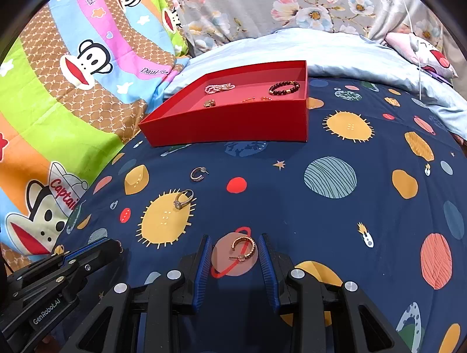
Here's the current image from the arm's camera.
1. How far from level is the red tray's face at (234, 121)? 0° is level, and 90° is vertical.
89 deg
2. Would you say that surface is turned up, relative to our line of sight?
no
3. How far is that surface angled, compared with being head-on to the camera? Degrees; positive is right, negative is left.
-22
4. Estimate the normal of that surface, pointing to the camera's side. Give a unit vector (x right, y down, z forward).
x=-0.32, y=0.74, z=-0.59
